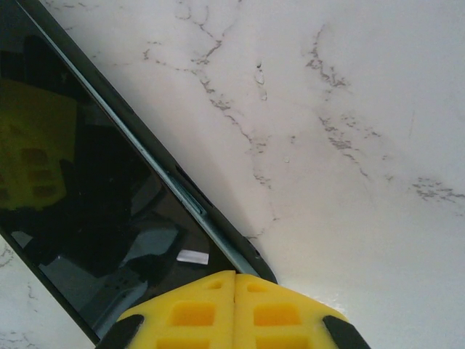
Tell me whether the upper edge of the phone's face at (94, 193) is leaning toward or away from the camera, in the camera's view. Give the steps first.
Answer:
Normal (right, down, forward): (-0.17, 0.22, -0.96)
Result: toward the camera
